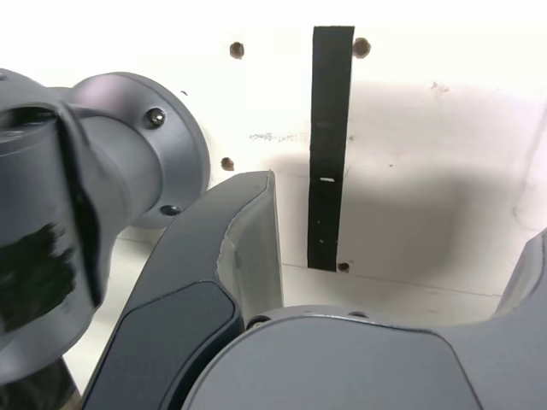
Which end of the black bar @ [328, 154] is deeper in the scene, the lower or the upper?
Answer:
Lower.
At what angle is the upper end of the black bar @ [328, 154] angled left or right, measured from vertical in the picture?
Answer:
Right by 4°.
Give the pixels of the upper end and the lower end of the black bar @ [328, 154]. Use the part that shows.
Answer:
[336, 27] and [320, 269]
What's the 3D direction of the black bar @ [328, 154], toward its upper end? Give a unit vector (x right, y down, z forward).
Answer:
[-0.01, -0.88, -0.48]
